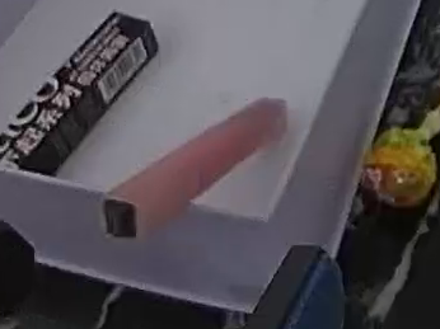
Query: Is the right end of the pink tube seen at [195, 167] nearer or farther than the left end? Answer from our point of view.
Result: Farther.
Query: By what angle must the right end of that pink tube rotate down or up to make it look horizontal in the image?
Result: Turn it 36 degrees down.
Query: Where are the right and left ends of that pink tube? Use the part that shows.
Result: [285, 103] and [106, 231]
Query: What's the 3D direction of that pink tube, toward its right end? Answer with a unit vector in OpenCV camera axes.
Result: [0.37, -0.28, 0.88]
